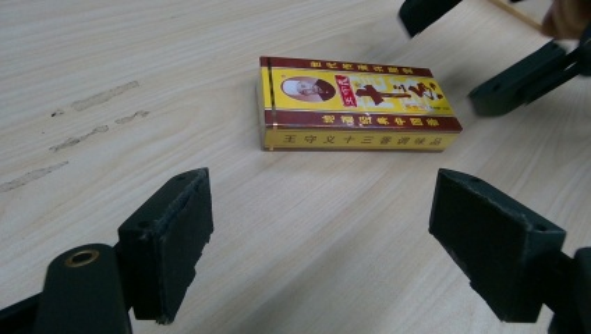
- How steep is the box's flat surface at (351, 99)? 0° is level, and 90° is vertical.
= 1°
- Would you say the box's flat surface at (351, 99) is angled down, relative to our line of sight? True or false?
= false
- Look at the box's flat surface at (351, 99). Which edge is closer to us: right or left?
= left
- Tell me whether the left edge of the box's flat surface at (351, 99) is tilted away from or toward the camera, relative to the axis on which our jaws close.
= toward
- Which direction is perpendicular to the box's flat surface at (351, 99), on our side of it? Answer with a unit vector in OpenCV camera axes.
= [0.15, -0.54, -0.83]
